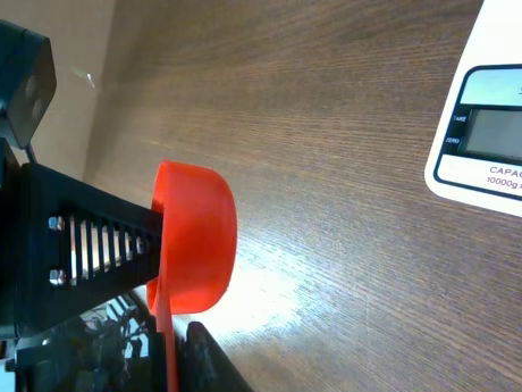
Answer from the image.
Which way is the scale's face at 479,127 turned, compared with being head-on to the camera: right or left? Left
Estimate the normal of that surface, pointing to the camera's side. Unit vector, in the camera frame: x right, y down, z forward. [-0.76, -0.01, -0.65]
